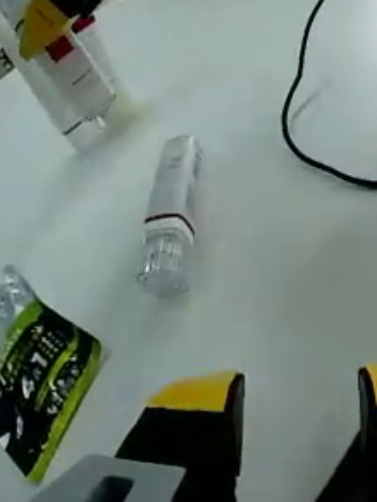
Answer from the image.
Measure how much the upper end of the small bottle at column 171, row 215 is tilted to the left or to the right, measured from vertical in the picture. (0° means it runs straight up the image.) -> Right by 8°
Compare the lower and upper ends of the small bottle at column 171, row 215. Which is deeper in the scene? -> Upper
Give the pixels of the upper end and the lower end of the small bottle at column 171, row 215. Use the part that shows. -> column 184, row 135 and column 161, row 295
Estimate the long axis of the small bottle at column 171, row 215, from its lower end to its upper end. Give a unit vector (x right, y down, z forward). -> (0.08, -0.85, 0.51)
